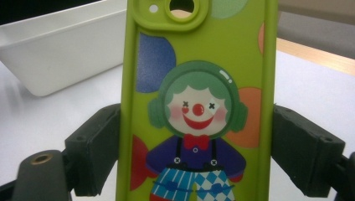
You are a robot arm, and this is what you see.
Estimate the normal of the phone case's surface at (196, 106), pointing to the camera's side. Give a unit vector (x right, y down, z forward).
(-0.03, 0.02, -1.00)

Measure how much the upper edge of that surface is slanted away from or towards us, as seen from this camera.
Towards by 3°.

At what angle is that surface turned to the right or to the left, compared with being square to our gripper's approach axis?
Left by 2°.

